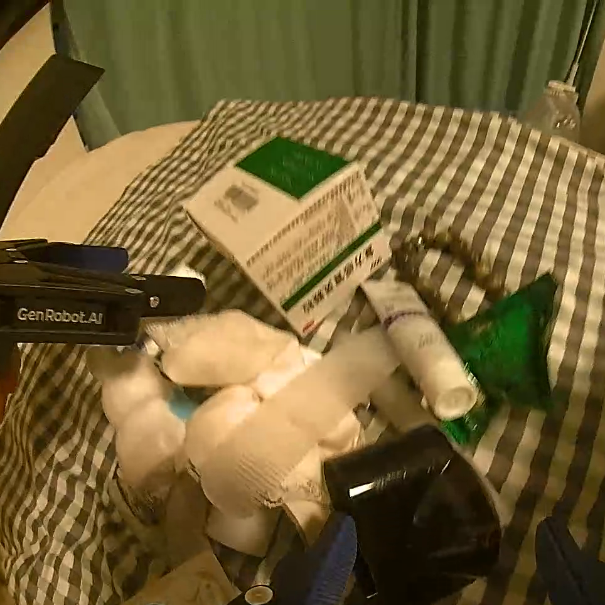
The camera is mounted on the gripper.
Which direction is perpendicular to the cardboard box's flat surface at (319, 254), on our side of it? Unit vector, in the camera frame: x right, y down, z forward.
(0.55, 0.49, -0.67)
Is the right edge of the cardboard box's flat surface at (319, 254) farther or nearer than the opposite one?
Farther.
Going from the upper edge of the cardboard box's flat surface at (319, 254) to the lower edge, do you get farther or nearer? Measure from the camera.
Farther.
